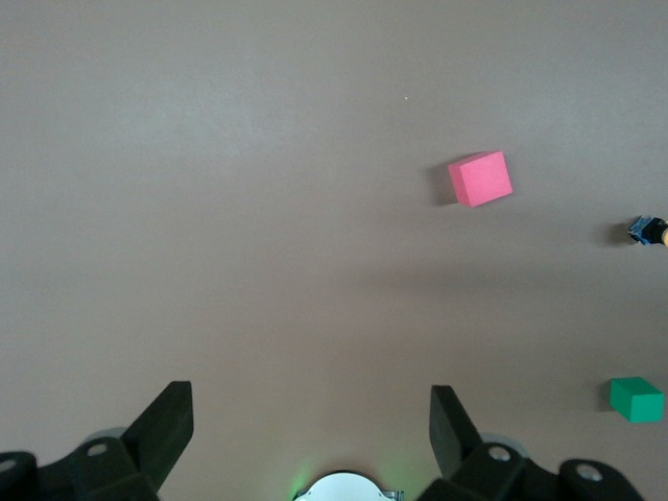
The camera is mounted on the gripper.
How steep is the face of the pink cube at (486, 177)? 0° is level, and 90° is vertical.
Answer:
0°.
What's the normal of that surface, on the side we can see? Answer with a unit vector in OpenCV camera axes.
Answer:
x=-0.01, y=0.22, z=-0.98
